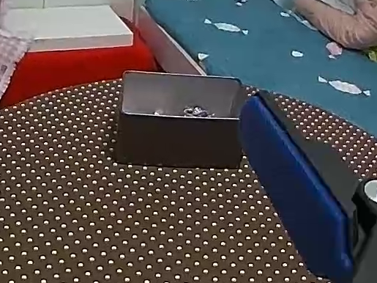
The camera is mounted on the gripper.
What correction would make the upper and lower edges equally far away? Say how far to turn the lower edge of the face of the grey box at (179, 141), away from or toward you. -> Turn it toward me by 37 degrees
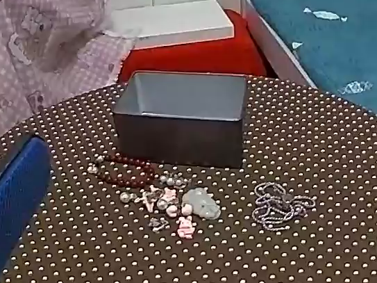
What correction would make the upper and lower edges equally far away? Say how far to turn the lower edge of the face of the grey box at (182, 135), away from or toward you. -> Turn it toward me by 39 degrees
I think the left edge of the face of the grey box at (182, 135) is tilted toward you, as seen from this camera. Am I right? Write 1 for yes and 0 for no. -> 0
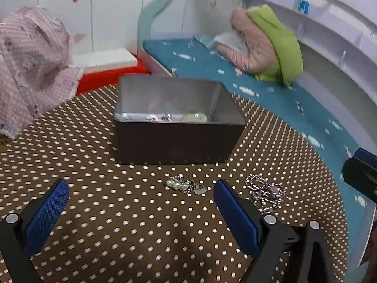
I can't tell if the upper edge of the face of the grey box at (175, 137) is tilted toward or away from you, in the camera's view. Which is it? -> Toward
